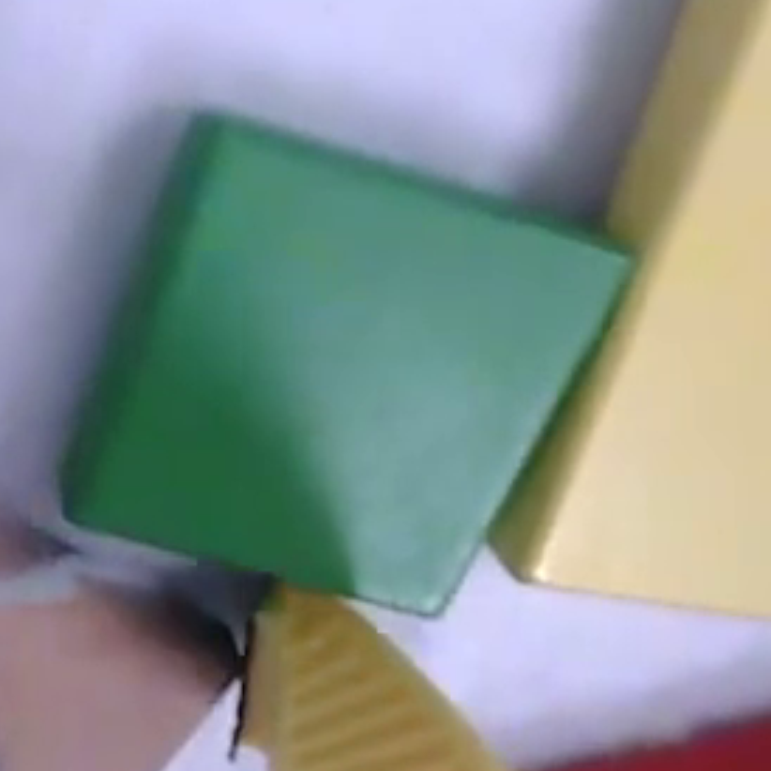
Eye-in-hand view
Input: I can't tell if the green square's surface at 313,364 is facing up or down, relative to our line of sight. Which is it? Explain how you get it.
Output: Normal (right, down, forward): x=0.32, y=0.38, z=-0.87
Result: down
